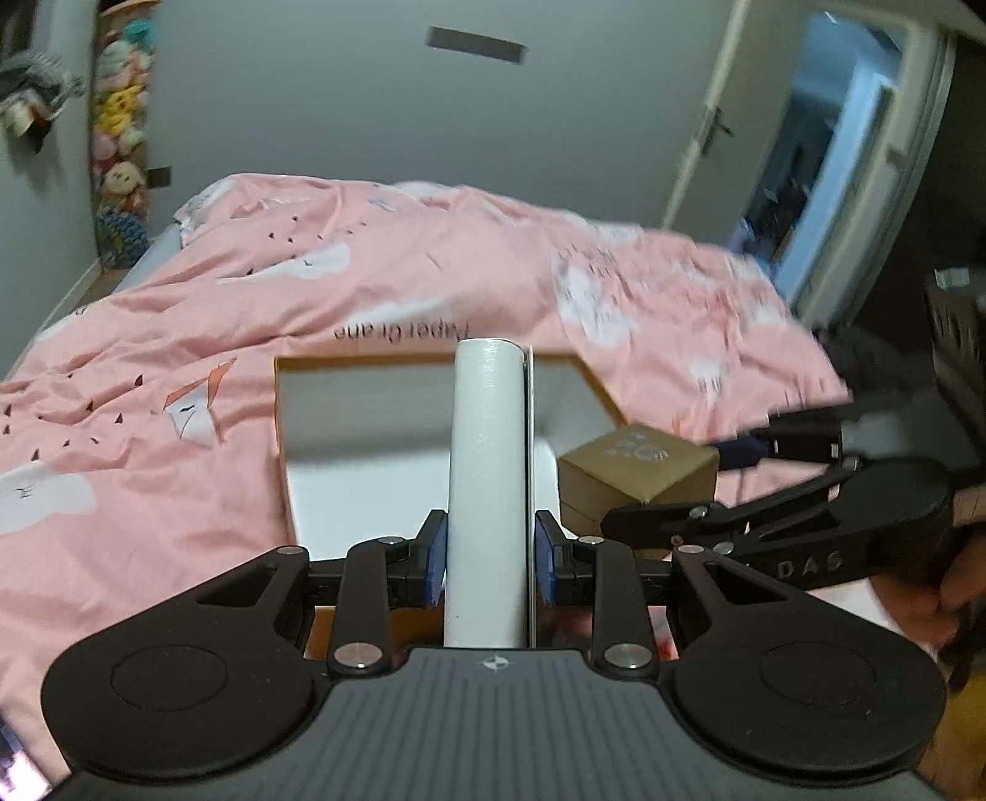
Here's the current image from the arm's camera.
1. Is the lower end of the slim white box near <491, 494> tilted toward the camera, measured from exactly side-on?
Yes
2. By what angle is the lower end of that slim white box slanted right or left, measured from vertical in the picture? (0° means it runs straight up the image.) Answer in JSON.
{"direction": "left", "degrees": 1}
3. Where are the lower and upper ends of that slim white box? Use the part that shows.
<488, 649> and <494, 338>
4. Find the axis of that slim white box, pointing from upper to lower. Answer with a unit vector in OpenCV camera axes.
(-0.02, 0.84, -0.54)
